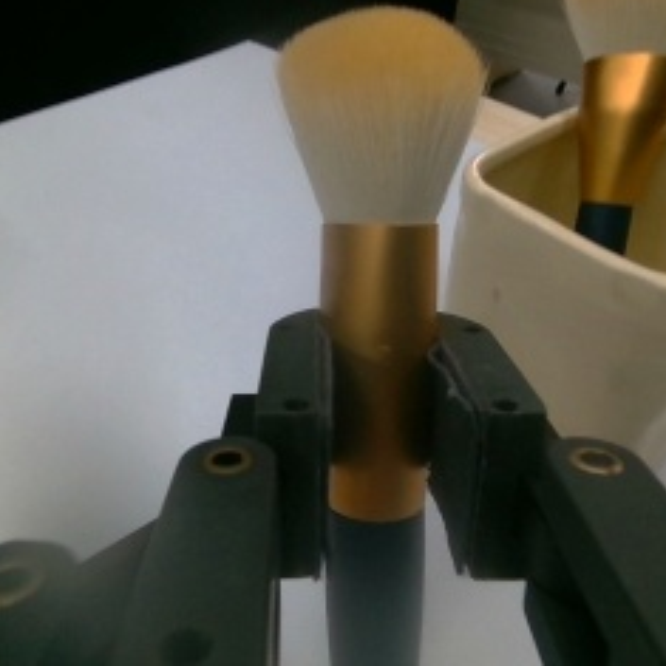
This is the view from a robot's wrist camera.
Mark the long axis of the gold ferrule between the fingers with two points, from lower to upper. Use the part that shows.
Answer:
(x=377, y=521) and (x=383, y=224)
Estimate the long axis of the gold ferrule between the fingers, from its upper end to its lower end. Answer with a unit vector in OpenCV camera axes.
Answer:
x=-0.01, y=0.99, z=0.16
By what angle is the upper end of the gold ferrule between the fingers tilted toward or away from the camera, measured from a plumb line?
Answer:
Away from the camera by 35 deg
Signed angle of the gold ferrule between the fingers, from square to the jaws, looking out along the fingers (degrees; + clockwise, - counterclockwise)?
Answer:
0
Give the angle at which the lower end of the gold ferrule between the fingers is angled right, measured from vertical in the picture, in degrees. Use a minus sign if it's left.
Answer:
-1
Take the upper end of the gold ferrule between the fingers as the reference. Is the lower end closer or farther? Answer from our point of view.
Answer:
Farther
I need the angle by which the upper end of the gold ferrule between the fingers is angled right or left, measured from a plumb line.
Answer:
Left by 1 deg
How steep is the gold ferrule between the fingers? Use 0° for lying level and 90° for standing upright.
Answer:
55 deg
